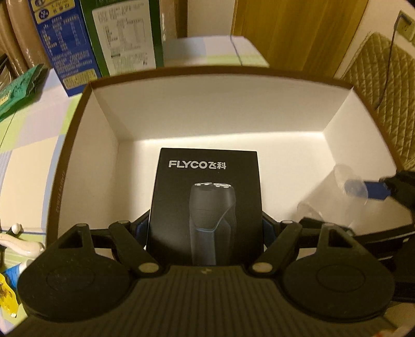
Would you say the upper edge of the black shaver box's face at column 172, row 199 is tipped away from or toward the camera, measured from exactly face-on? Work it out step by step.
Normal (right, down, forward): [0.02, -0.45, -0.89]
Result: Away from the camera.

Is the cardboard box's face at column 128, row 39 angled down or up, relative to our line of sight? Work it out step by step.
Normal (right, down, forward): [0.20, 0.88, -0.44]
Result: Down.

